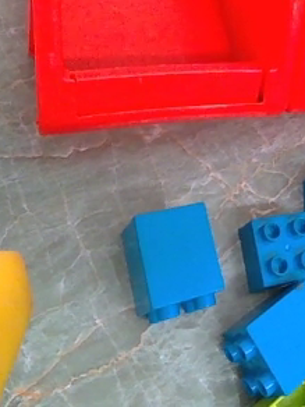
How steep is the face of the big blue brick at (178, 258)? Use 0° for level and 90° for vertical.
3°
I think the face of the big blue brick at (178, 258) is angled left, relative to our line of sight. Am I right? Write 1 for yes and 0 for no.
0
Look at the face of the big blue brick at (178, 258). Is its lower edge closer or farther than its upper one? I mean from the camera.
closer
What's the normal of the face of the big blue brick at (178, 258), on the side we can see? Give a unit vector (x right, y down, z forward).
(0.17, -0.22, -0.96)
